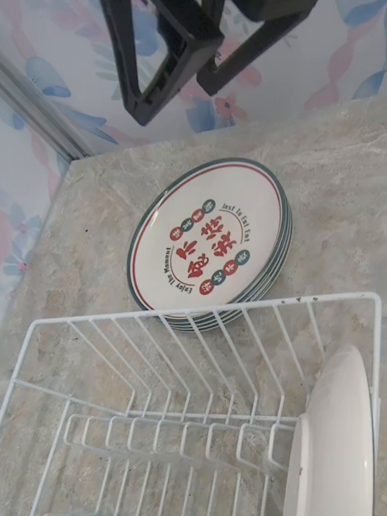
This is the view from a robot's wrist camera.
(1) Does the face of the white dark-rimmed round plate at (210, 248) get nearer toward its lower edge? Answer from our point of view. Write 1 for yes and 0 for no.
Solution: 1
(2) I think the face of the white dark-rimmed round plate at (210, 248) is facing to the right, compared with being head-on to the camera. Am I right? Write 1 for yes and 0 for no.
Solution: 0
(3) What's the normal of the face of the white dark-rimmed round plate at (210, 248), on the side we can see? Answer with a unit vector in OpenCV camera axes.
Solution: x=-0.54, y=-0.54, z=-0.65
